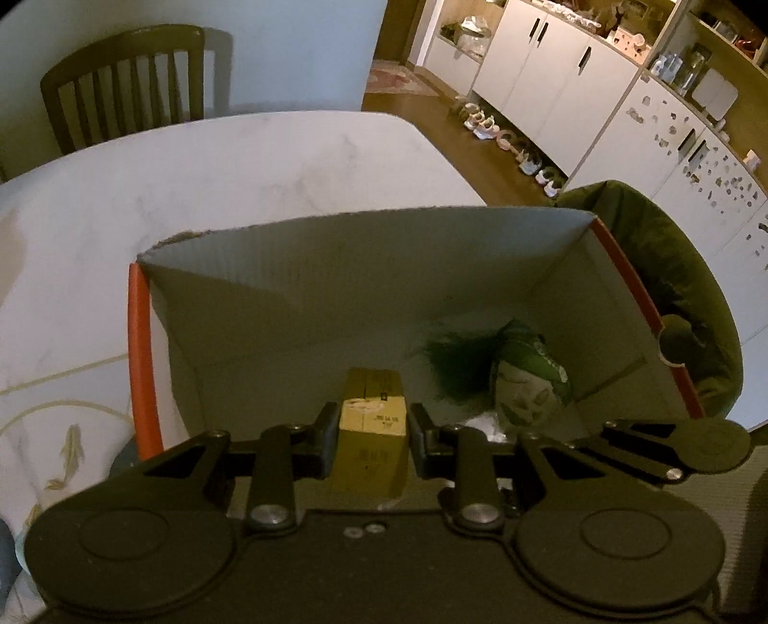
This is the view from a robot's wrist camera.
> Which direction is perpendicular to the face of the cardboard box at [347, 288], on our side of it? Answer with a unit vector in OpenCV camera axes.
(0.35, 0.80, -0.49)
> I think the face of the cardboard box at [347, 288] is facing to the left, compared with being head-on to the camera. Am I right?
no
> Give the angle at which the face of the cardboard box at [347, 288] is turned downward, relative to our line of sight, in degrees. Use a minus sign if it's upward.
53
